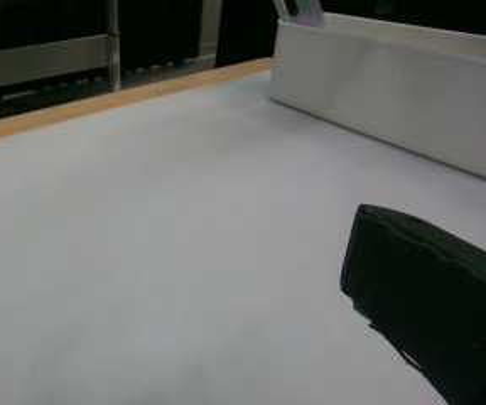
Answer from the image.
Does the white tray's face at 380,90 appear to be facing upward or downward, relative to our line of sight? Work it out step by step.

Normal (right, down, forward): [-0.66, 0.37, -0.65]
Result: downward

